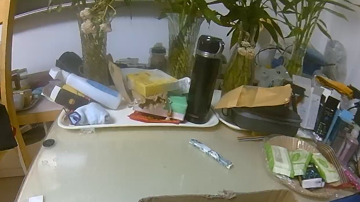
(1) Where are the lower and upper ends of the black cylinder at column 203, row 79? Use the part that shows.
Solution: column 194, row 123 and column 212, row 36
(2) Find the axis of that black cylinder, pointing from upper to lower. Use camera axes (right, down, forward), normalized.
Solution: [-0.15, 0.91, 0.40]
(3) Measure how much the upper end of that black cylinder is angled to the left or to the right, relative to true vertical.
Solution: Right by 1 degree
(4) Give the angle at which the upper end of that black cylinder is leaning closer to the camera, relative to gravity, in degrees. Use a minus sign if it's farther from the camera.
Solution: 2
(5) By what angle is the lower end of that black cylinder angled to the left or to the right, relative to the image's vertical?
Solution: Left by 11 degrees
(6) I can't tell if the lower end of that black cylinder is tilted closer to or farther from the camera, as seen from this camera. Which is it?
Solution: Farther
